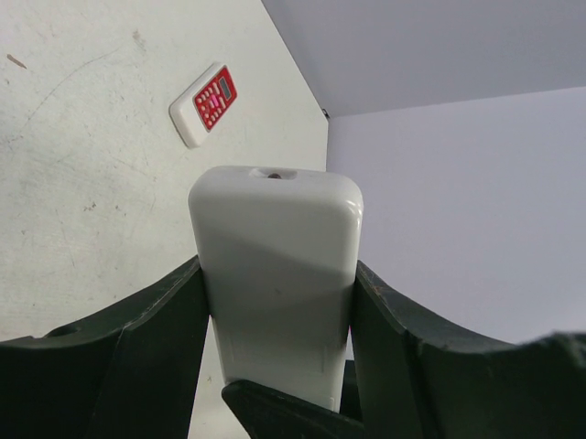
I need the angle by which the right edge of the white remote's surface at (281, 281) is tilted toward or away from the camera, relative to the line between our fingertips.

toward the camera by 7 deg

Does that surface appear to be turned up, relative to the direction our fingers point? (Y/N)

Y

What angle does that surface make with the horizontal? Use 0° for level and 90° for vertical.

80 deg

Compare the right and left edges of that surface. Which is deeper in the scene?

the left edge

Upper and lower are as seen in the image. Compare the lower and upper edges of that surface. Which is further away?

the lower edge

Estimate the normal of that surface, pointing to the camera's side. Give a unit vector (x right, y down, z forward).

x=-0.14, y=0.51, z=-0.85

